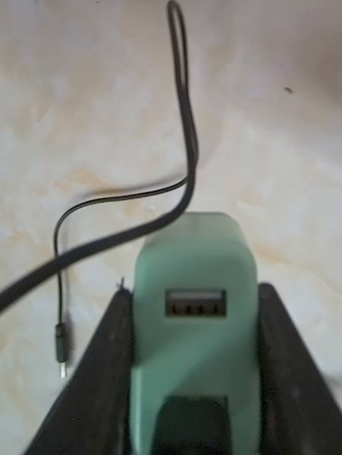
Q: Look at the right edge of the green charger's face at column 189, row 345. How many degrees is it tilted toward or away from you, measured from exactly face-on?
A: toward by 2°
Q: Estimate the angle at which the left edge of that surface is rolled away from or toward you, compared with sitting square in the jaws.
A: away by 1°
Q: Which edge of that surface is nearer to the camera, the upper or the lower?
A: upper
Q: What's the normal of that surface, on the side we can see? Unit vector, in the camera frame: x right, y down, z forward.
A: [-0.08, 0.18, -0.98]
